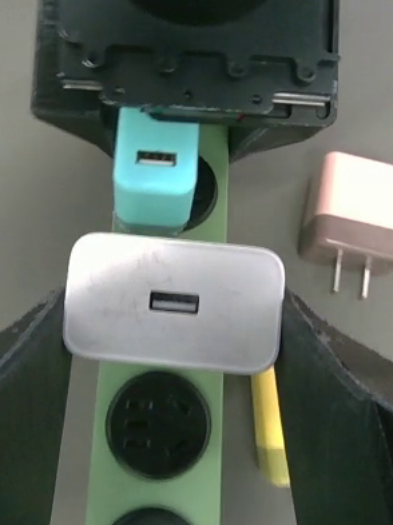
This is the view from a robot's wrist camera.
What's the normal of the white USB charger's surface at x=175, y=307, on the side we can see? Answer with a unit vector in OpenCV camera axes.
[0.03, -0.11, -0.99]
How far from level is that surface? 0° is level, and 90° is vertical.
10 deg.
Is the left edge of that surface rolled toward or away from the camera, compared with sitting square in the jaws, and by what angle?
0 deg.
